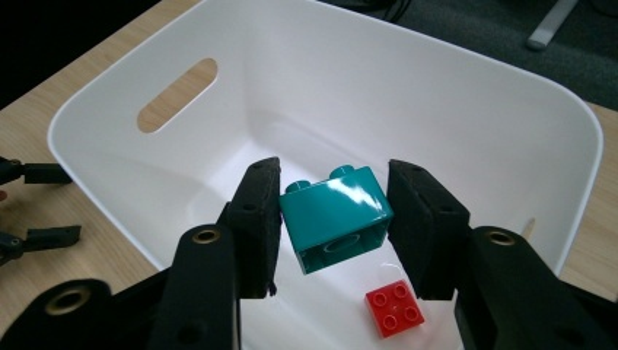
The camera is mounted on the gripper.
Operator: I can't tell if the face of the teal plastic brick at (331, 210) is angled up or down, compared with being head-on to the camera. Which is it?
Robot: Up.
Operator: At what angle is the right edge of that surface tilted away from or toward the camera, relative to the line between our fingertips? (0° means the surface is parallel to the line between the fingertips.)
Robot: Toward by 3 degrees.
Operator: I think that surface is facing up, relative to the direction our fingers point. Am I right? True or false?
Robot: True.
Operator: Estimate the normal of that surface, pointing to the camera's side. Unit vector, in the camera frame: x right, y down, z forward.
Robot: x=-0.04, y=-0.46, z=-0.89
